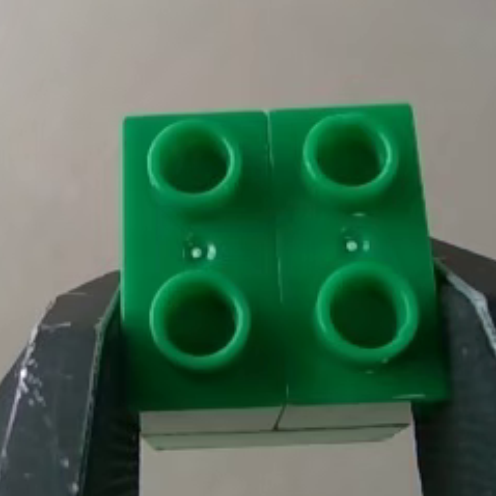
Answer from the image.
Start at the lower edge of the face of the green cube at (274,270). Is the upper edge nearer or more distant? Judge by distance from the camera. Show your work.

Normal (right, down, forward): x=0.00, y=-0.29, z=-0.96
Result: more distant

